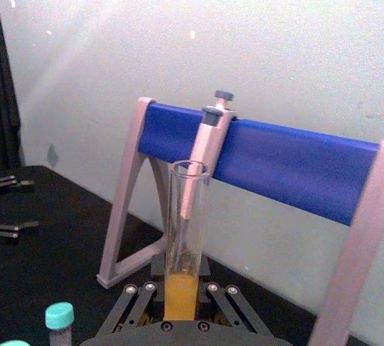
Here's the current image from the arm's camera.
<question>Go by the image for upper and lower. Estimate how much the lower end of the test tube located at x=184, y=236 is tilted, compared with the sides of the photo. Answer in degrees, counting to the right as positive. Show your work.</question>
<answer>Ends: lower x=179, y=321; upper x=189, y=160
Result: -4</answer>
